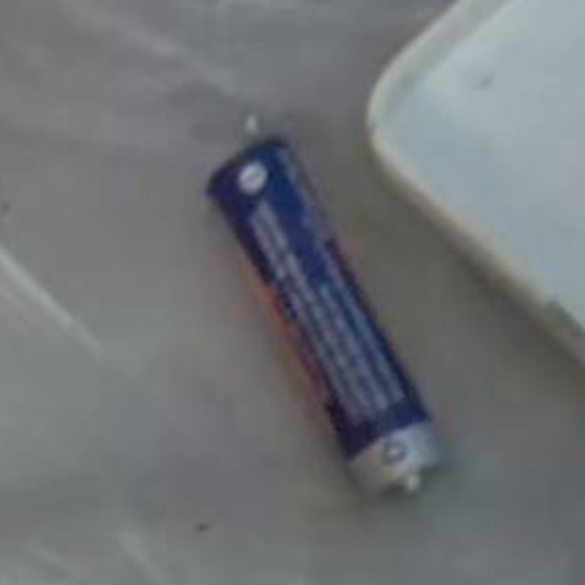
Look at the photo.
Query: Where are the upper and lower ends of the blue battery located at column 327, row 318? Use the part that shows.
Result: column 244, row 145 and column 410, row 492
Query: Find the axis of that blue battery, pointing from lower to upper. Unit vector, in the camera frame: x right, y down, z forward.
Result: (-0.44, -0.87, 0.23)
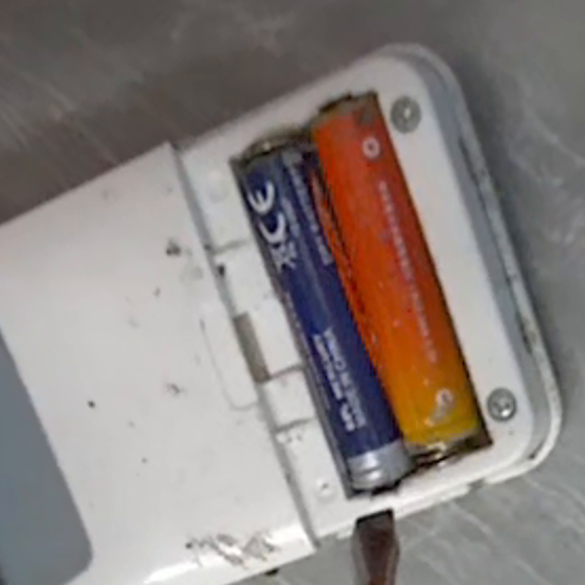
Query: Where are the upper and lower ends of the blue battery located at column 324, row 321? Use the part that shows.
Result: column 262, row 144 and column 383, row 490
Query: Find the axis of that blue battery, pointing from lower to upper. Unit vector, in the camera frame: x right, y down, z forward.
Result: (-0.35, -0.93, 0.06)
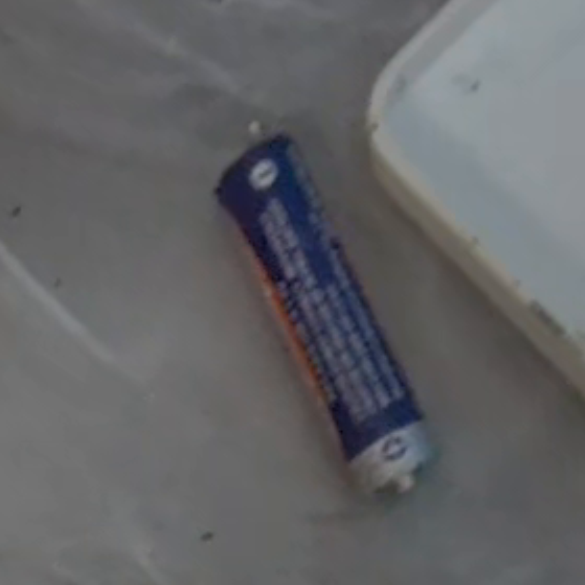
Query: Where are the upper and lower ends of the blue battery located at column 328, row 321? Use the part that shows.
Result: column 244, row 152 and column 410, row 487
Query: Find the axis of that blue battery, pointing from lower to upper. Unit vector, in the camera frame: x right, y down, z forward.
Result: (-0.48, -0.84, 0.27)
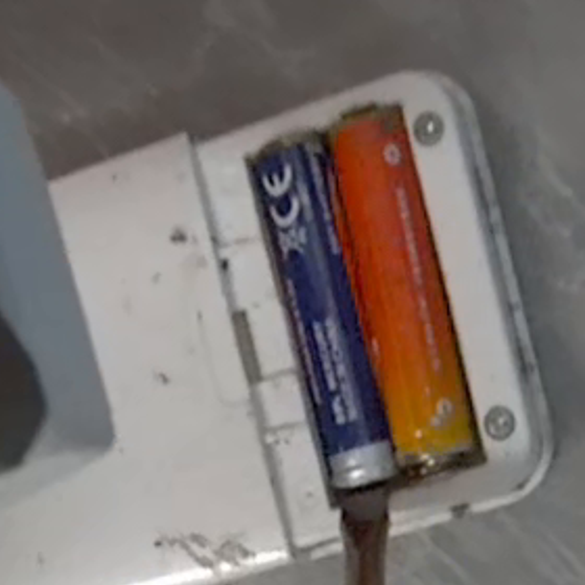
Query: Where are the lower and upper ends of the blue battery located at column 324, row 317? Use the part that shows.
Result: column 366, row 487 and column 279, row 140
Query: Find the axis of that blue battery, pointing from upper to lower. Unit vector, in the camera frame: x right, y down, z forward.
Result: (0.25, 0.95, -0.20)
